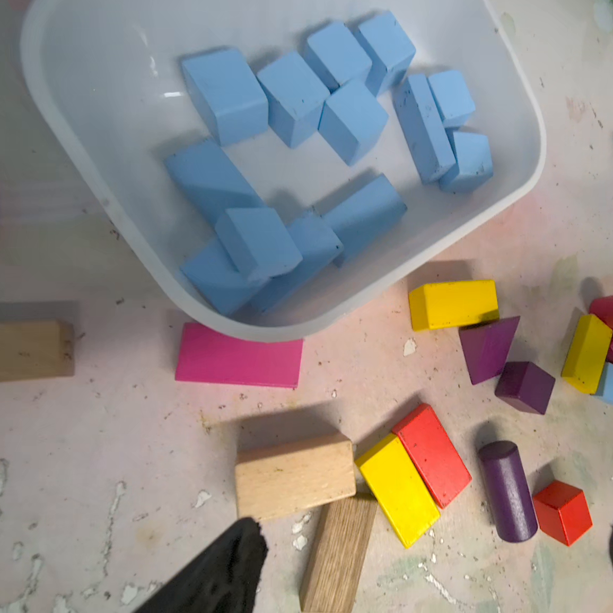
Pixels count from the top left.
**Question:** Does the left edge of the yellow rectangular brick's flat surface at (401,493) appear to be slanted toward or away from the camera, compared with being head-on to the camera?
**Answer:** Toward the camera.

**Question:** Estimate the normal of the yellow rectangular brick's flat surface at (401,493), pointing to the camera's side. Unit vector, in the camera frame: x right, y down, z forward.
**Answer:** x=0.13, y=-0.15, z=-0.98

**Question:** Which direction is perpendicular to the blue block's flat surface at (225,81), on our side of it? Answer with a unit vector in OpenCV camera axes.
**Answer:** x=0.09, y=-0.22, z=-0.97

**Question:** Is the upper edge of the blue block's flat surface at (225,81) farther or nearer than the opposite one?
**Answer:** Farther.

